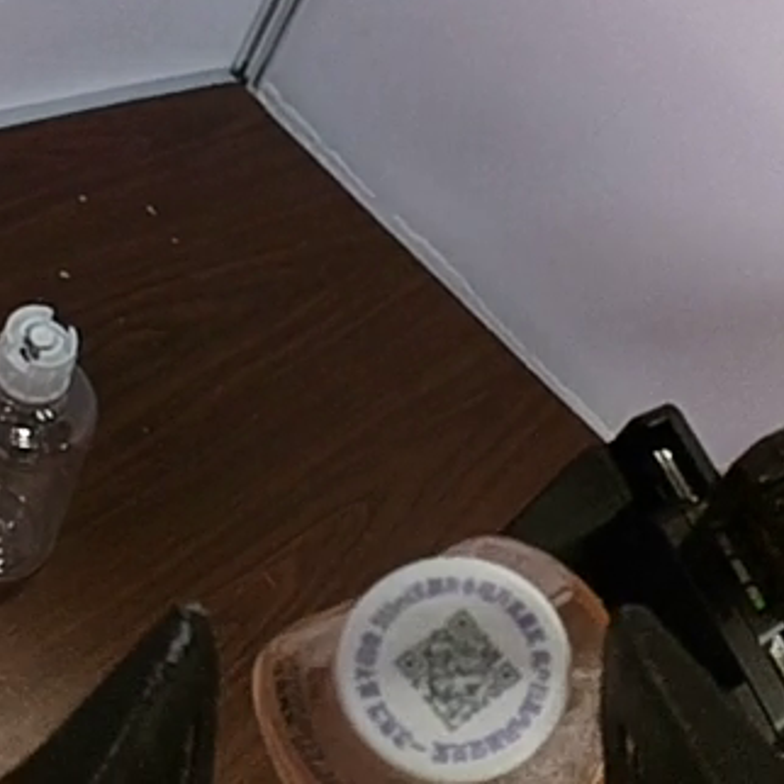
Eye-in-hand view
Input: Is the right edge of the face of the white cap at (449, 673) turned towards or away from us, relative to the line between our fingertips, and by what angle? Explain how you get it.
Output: Normal (right, down, forward): (0.03, -0.38, -0.92)
Line between the fingertips: (1.00, 0.01, -0.02)
Result: 3 deg away
